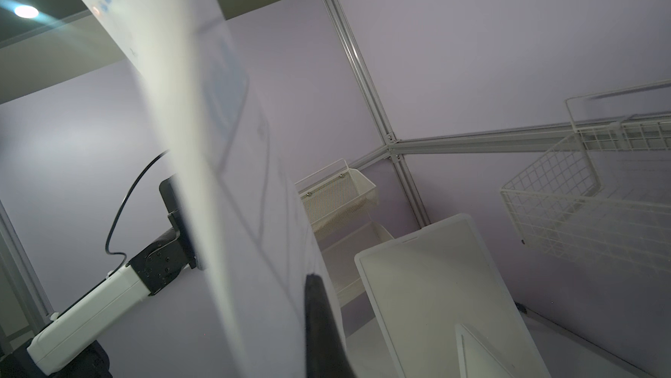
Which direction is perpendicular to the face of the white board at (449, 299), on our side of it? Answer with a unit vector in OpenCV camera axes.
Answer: [-0.14, 0.04, -0.99]
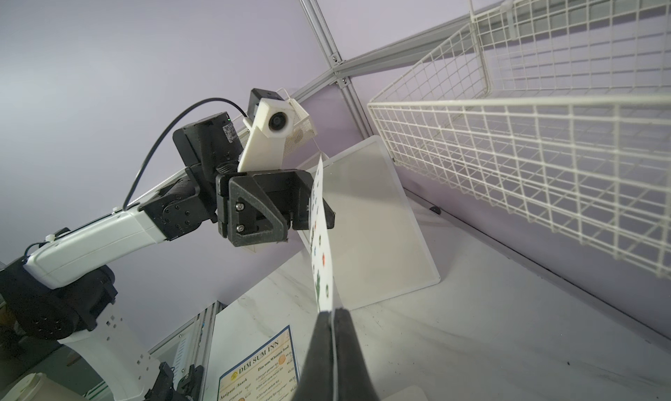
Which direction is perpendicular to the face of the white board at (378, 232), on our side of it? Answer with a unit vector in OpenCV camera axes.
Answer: [-0.16, 0.35, -0.92]
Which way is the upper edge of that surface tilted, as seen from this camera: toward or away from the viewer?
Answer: toward
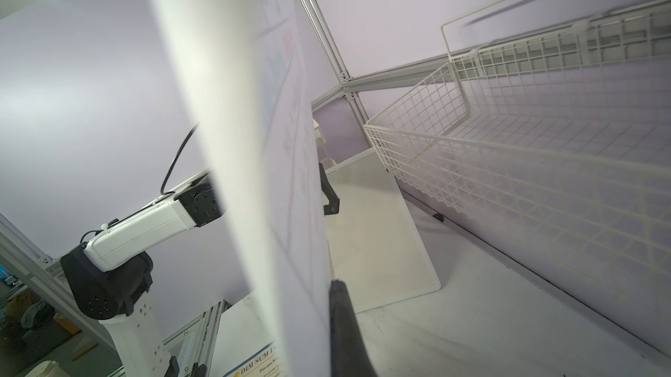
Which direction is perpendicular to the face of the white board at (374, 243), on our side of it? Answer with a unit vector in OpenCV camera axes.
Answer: [-0.20, 0.29, -0.94]
